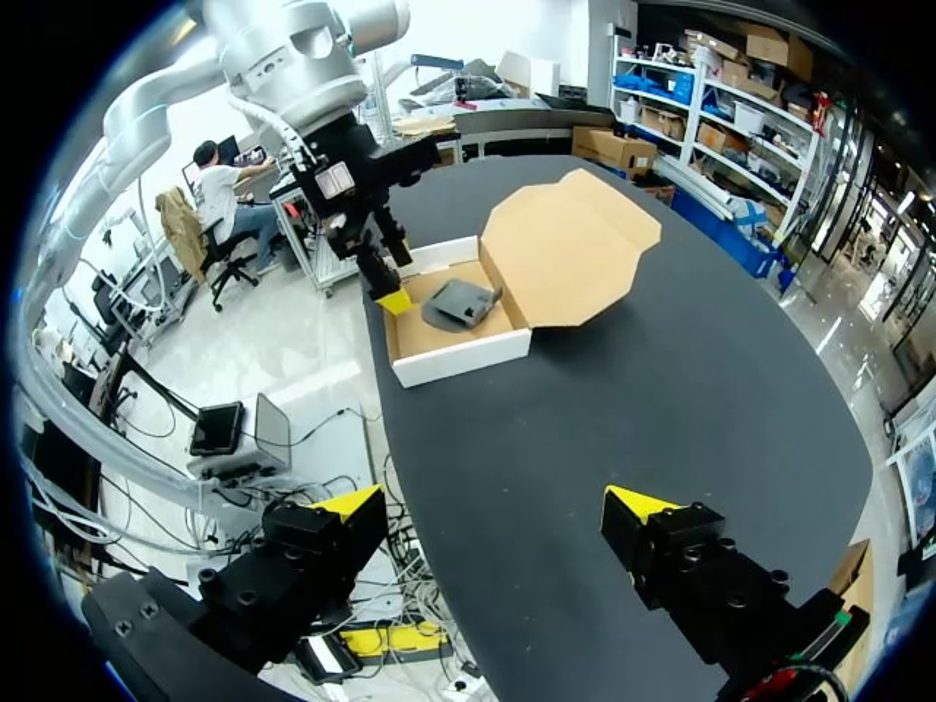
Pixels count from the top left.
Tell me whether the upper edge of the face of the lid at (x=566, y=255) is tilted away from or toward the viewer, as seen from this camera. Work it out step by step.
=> Normal (right, down, forward): [-0.58, -0.37, -0.72]
Result: Away from the viewer.
